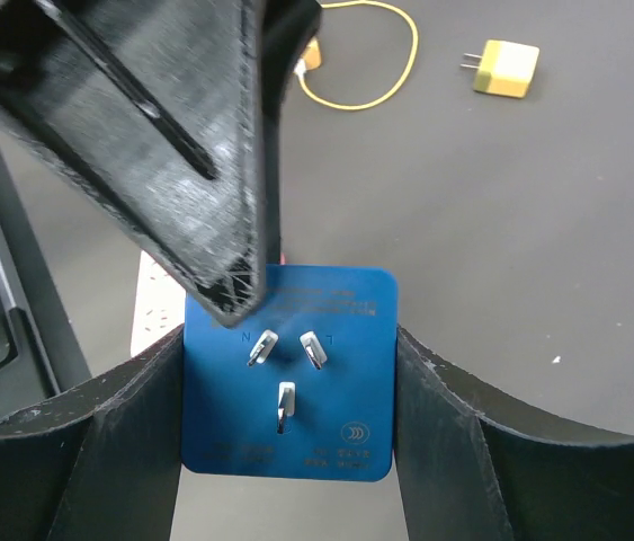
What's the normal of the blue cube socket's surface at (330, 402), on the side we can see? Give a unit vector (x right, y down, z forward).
[0.01, -0.08, -1.00]

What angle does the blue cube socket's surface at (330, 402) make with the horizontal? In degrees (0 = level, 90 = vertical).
20°

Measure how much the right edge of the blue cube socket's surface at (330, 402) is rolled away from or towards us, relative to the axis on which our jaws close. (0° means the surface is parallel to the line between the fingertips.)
2° towards

